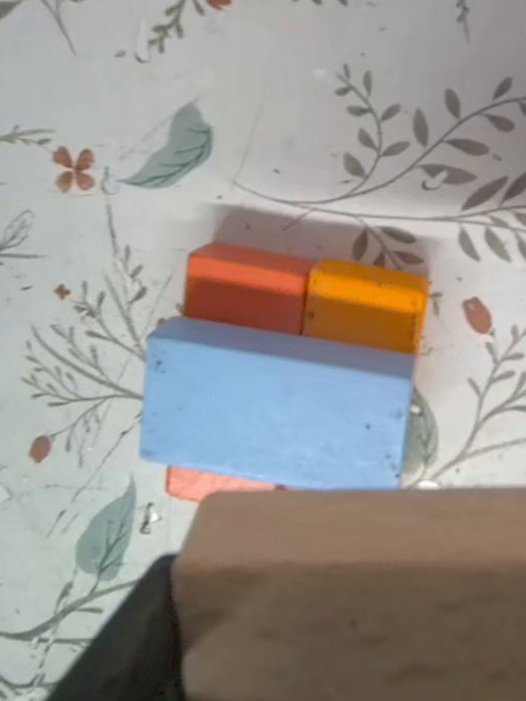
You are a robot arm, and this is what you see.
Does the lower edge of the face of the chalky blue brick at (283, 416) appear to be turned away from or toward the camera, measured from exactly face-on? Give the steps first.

Normal (right, down, forward): x=-0.29, y=0.31, z=-0.90
Result: Away from the camera

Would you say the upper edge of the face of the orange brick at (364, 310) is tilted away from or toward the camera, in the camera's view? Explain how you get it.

Normal (right, down, forward): x=-0.30, y=0.28, z=-0.91
Result: Toward the camera

